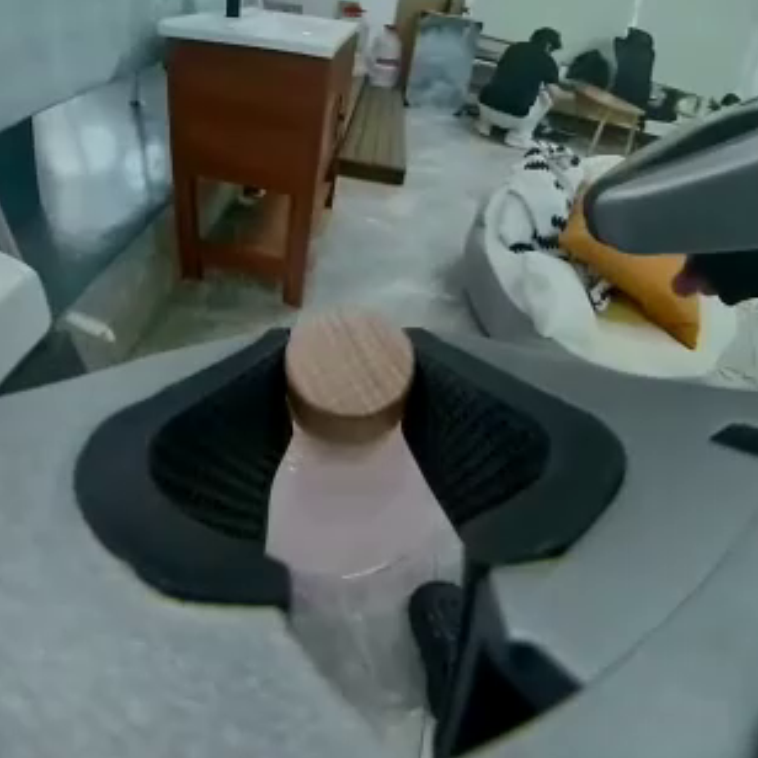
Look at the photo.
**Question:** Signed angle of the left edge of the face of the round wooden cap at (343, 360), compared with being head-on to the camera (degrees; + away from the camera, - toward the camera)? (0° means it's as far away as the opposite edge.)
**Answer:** -4

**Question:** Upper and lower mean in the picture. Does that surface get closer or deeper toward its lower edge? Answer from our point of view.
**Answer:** closer

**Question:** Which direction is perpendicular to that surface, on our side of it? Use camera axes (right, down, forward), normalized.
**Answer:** [0.13, -0.41, -0.90]

